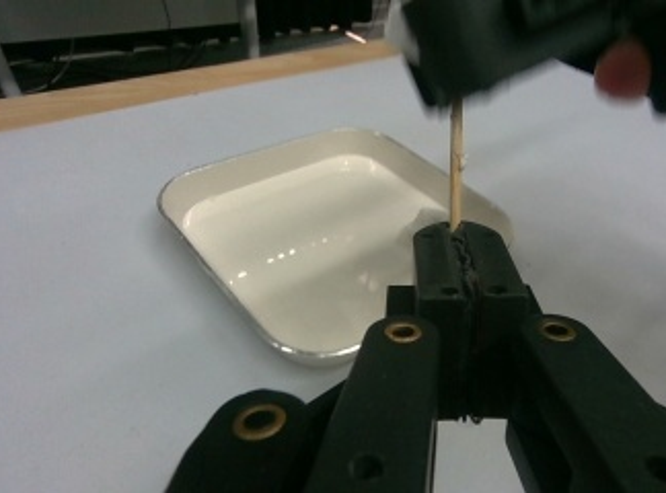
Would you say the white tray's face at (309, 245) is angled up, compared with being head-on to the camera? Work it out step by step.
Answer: Normal (right, down, forward): (0.02, -0.74, -0.67)
Result: Yes
